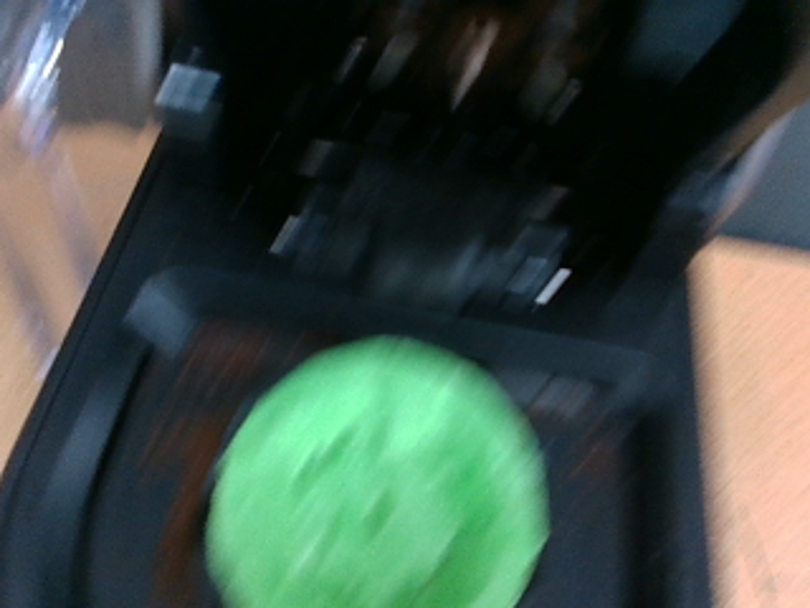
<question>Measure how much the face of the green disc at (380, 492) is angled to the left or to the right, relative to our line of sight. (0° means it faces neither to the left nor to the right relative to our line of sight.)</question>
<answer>Right by 7°</answer>
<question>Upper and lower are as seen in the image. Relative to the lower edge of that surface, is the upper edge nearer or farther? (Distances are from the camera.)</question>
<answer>Farther</answer>
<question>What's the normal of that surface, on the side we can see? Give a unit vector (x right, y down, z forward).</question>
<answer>[0.15, -0.52, -0.84]</answer>
